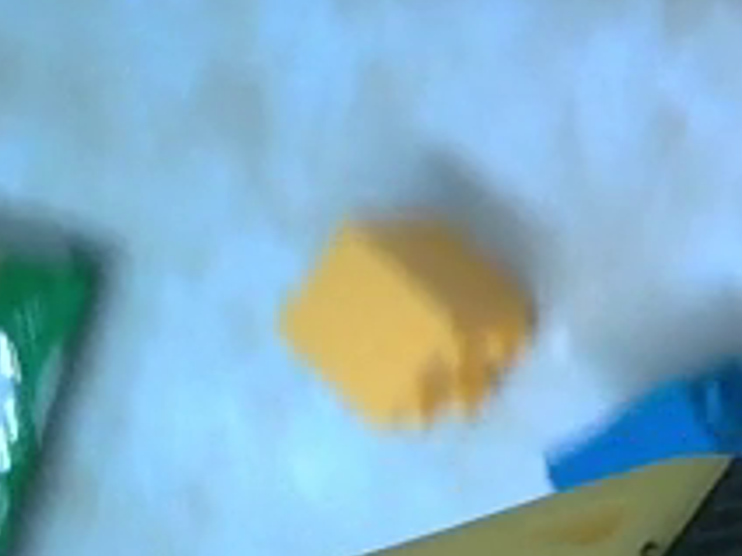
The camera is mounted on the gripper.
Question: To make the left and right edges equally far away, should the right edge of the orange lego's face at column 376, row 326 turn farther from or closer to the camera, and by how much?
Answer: turn it farther from the camera by 39°

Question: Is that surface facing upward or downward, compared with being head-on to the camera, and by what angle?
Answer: down by 7°

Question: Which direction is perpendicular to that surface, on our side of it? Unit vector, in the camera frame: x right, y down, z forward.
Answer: x=-0.63, y=0.07, z=-0.77

